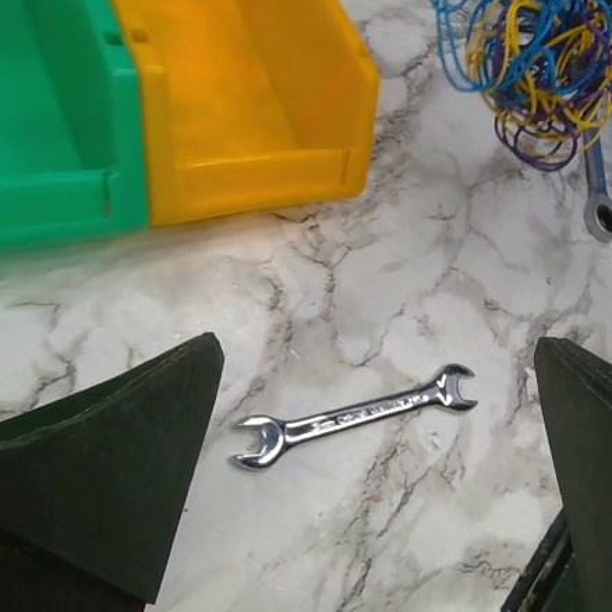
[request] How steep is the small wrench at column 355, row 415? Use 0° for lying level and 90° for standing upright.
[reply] 0 deg.
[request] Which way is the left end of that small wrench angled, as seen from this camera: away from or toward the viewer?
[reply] Toward.
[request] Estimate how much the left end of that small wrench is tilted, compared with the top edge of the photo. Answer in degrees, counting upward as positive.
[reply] -16
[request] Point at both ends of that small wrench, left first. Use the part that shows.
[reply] column 227, row 450 and column 476, row 381
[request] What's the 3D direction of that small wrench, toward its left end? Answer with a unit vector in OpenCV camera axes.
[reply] x=-0.89, y=0.11, z=-0.45
